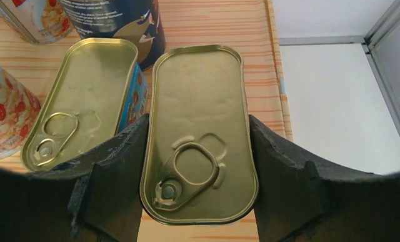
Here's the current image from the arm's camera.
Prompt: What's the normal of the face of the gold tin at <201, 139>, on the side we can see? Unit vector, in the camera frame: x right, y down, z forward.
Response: x=-0.12, y=-0.43, z=-0.89

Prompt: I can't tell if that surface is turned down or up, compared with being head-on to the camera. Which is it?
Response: up

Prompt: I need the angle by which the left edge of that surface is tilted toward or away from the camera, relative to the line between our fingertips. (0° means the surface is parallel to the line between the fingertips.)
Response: away by 7°

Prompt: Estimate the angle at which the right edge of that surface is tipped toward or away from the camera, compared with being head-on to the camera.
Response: toward by 7°

